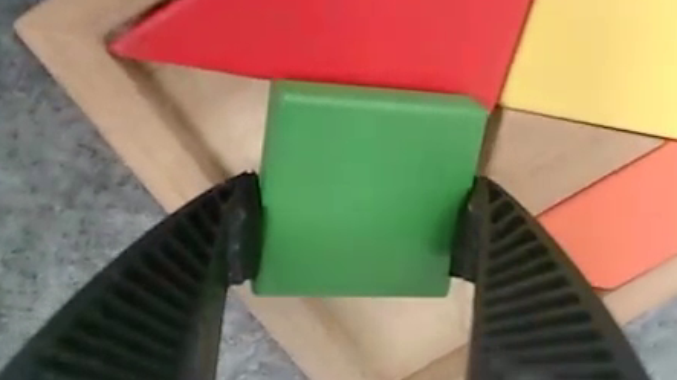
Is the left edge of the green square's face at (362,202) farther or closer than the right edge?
closer
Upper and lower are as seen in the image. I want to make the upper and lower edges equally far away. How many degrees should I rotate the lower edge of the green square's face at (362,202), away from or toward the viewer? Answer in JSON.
{"turn": "toward", "degrees": 30}
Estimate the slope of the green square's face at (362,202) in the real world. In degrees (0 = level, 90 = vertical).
2°
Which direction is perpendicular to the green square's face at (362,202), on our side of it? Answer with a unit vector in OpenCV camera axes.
(0.14, 0.47, -0.87)
